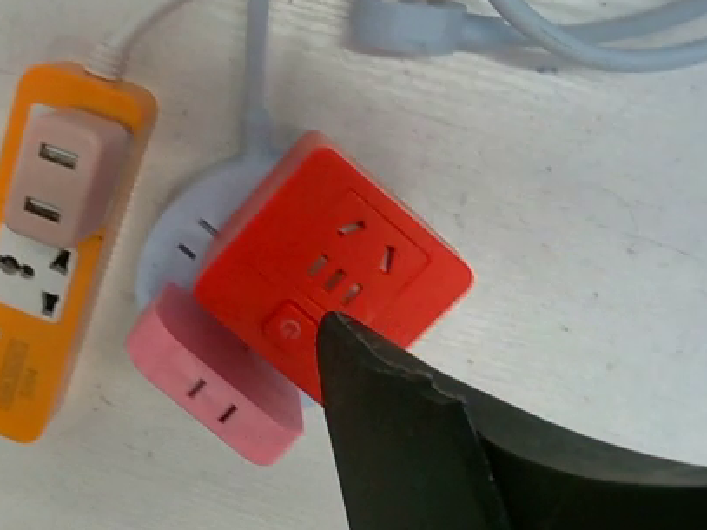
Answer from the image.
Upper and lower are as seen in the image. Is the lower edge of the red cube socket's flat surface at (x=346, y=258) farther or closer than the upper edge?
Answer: farther
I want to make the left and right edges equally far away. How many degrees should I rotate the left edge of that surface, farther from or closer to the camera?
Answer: turn it farther from the camera by 6 degrees
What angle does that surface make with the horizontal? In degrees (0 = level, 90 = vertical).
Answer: 3 degrees
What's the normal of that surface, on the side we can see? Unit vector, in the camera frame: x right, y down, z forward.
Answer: [0.10, 0.25, -0.96]
